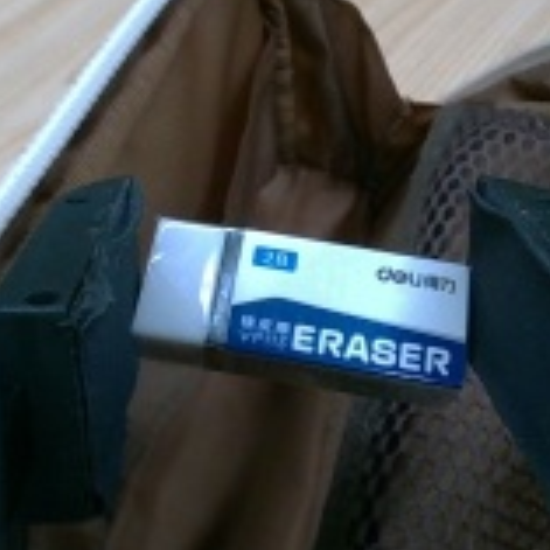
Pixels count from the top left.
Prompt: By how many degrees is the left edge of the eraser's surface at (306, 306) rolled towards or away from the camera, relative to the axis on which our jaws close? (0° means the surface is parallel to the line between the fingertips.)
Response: 2 degrees towards

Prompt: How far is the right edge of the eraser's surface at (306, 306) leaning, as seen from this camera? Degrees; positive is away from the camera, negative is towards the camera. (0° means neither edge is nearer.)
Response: 6

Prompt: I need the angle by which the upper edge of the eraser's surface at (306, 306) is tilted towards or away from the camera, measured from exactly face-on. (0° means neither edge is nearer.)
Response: 21 degrees away

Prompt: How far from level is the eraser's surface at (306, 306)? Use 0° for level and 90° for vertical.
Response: 12 degrees

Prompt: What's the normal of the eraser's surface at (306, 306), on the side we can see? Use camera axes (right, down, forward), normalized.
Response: [0.06, -0.39, -0.92]

